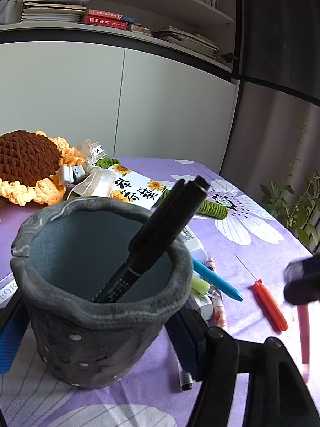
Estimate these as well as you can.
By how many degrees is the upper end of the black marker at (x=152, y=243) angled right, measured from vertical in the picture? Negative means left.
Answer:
38
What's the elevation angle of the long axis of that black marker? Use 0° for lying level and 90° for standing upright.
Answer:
65 degrees
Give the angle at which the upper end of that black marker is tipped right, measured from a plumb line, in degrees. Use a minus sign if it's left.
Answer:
21
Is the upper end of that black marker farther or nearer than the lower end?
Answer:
Nearer
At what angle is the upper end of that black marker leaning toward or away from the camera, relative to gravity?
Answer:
15 degrees away
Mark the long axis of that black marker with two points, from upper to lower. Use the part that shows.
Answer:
(x=200, y=176) and (x=99, y=307)
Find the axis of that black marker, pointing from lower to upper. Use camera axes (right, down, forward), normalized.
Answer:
(0.58, -0.79, -0.22)
